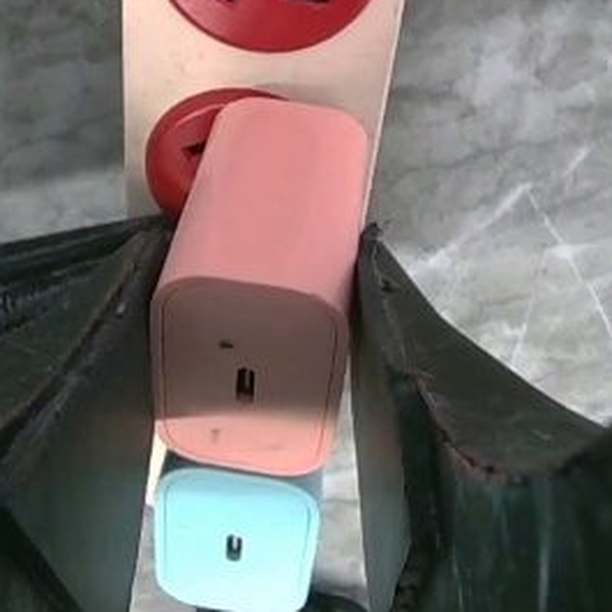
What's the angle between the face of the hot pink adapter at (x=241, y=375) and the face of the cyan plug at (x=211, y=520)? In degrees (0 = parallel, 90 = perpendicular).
1°
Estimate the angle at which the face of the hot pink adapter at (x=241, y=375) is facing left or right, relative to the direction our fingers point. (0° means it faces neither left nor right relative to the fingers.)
7° left
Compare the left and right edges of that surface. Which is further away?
left
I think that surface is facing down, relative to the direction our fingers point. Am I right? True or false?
false
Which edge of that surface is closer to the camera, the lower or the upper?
upper
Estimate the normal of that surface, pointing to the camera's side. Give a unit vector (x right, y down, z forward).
x=-0.11, y=0.64, z=-0.76
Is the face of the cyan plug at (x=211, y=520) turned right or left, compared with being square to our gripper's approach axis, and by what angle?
6° left
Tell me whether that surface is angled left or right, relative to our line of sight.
left
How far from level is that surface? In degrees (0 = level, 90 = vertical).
3°
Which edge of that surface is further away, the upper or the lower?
lower
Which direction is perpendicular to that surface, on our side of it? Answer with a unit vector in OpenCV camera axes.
x=-0.09, y=0.65, z=-0.75
